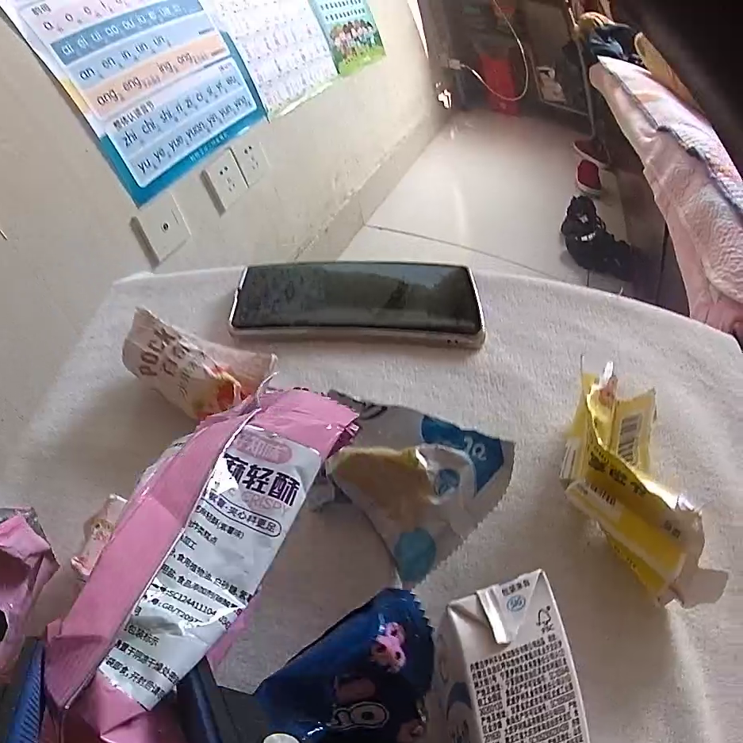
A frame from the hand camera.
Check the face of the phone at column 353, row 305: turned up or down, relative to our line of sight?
Up.

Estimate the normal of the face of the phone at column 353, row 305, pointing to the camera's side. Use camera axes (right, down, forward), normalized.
x=-0.05, y=-0.68, z=-0.73

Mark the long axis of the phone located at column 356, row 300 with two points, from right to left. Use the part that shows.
column 483, row 312 and column 226, row 300

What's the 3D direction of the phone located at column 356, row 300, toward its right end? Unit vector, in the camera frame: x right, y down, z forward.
x=0.99, y=0.06, z=-0.12

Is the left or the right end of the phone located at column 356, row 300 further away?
The left end.

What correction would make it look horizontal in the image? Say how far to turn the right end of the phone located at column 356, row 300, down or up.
Turn it 3° up.

